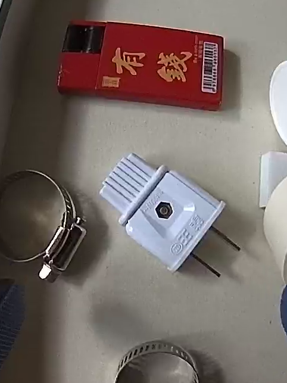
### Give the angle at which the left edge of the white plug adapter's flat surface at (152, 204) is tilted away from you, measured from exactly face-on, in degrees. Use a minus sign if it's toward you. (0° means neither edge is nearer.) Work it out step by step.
Normal (right, down, forward): (0.00, -0.14, -0.99)
Result: -2

